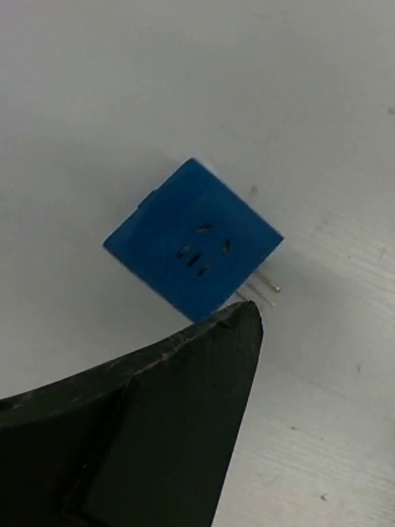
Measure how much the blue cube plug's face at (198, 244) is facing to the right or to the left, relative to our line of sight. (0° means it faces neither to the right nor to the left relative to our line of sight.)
8° left
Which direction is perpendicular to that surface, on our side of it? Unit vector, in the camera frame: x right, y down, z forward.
[-0.14, -0.01, -0.99]
